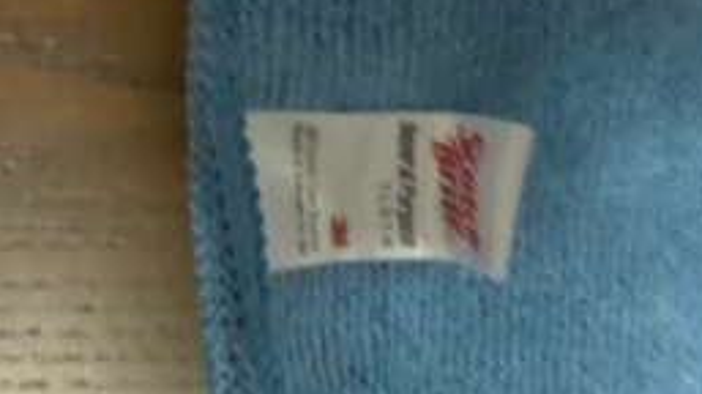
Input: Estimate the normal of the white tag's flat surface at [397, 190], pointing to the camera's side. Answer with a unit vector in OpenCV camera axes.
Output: [0.02, 0.24, -0.97]
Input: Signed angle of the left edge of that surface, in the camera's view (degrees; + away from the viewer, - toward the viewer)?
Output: -4
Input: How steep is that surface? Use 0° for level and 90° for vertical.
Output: 6°
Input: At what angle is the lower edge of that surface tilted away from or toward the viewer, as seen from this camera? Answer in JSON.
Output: {"direction": "away", "degrees": 13}
